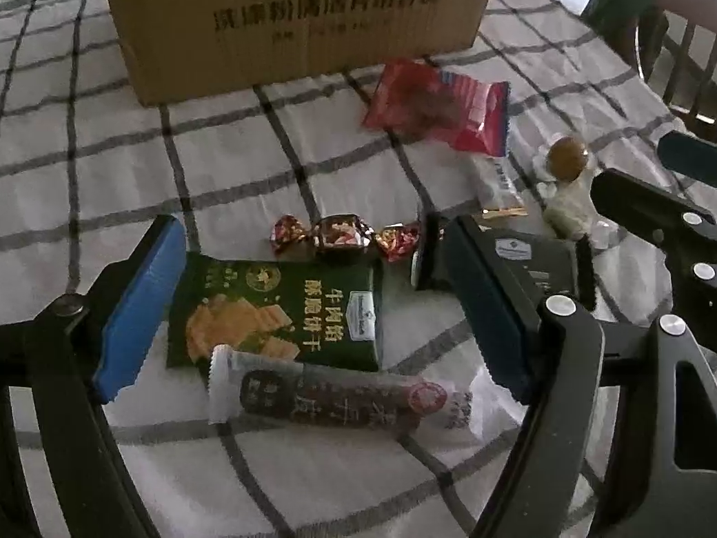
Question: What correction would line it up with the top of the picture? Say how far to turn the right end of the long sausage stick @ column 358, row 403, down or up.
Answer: turn it up by 7°

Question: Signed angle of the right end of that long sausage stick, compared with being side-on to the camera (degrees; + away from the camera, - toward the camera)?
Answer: 8

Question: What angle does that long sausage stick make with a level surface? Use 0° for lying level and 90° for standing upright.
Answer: 1°

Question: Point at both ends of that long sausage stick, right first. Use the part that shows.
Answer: column 511, row 409 and column 207, row 373

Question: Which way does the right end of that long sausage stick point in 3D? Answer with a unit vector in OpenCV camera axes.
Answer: [0.99, 0.16, 0.07]

